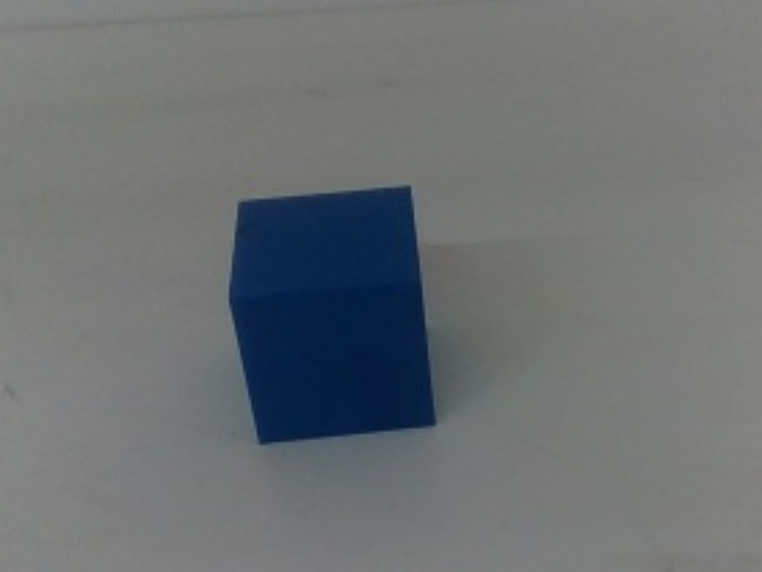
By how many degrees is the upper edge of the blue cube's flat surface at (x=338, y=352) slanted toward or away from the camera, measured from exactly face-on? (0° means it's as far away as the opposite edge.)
38 degrees toward the camera
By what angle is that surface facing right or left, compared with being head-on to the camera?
2 degrees right
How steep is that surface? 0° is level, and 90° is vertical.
88 degrees
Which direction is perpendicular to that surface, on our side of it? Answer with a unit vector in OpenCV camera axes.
[0.05, 0.57, -0.82]
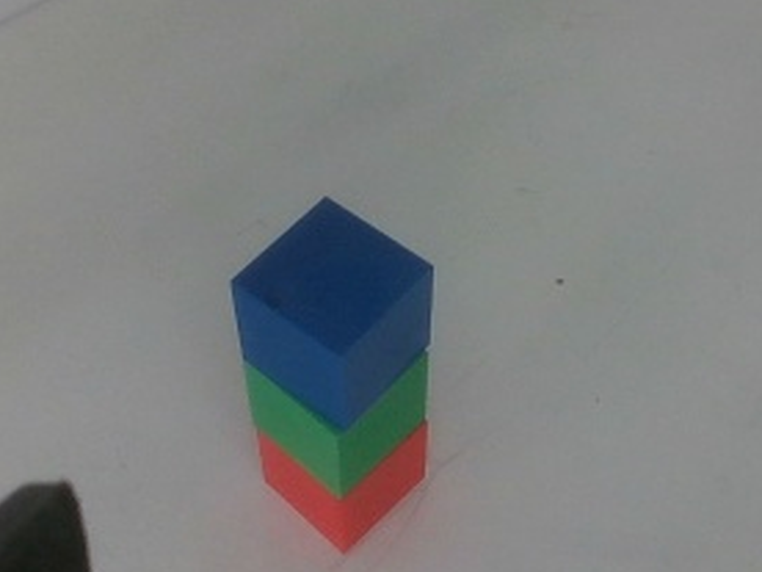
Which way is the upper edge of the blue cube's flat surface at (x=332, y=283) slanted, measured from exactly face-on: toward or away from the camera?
Away from the camera
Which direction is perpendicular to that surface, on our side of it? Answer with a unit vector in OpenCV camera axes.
[-0.02, -0.52, -0.86]
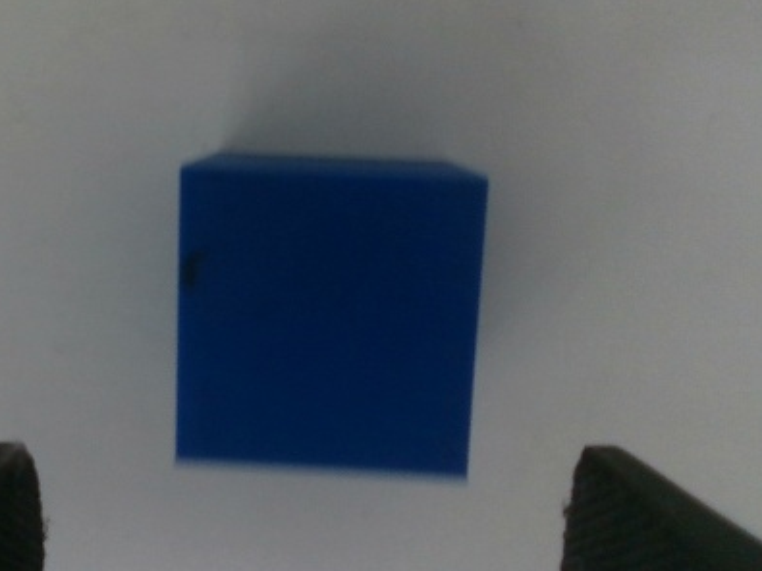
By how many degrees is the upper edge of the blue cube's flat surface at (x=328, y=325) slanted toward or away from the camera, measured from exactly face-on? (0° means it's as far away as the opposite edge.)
12 degrees toward the camera
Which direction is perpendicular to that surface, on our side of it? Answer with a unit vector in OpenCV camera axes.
[0.05, 0.17, -0.98]
